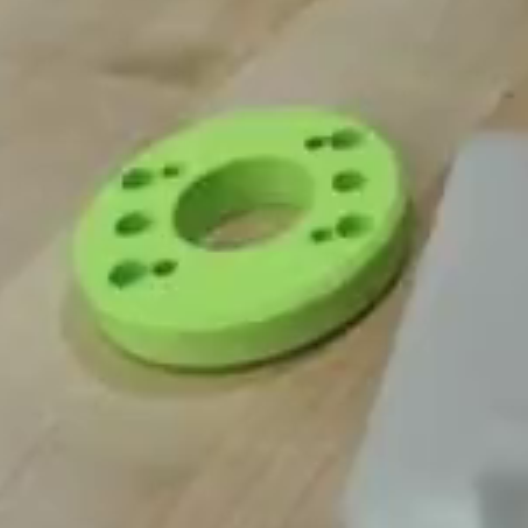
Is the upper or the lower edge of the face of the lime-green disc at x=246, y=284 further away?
Upper
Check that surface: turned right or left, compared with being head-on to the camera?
Left
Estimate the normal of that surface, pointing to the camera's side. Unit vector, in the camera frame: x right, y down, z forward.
[-0.22, -0.69, -0.69]
